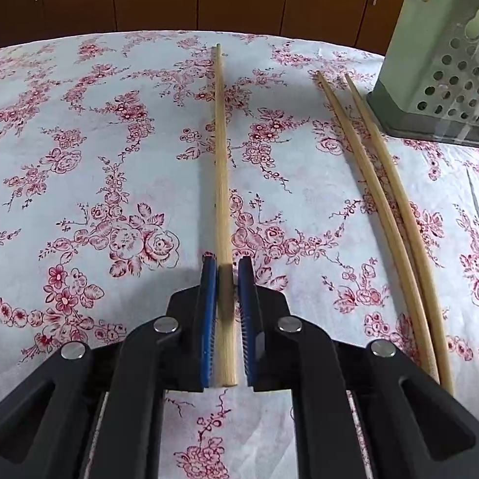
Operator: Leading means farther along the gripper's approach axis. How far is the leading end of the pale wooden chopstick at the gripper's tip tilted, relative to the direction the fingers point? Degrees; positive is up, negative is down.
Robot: 36
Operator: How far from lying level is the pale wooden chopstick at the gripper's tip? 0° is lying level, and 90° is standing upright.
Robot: 0°
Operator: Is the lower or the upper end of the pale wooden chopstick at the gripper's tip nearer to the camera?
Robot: the lower end
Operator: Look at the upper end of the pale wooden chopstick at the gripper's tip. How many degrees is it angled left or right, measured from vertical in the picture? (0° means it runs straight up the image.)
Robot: left by 2°
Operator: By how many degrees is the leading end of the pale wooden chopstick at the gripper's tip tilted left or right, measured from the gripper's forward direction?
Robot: left by 2°
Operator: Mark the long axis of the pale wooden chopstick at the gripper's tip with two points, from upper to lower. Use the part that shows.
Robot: (218, 44) and (228, 386)
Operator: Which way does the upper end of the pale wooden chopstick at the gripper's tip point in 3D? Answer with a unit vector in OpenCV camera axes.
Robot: (-0.06, -0.87, 0.49)
